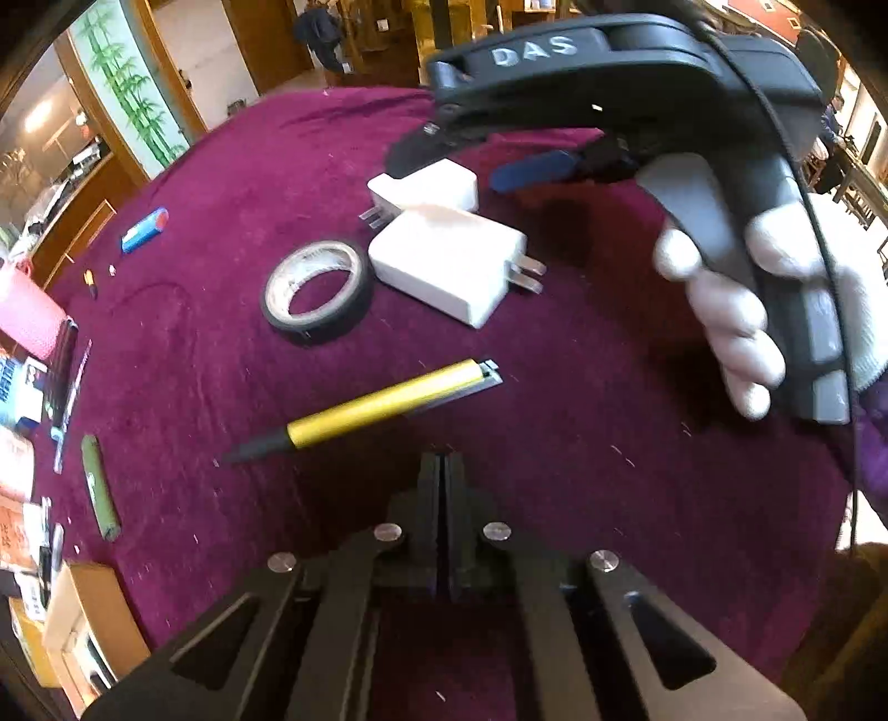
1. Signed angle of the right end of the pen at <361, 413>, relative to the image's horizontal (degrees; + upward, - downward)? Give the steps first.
Ends: right <497, 365>; left <226, 458>
Result: 19
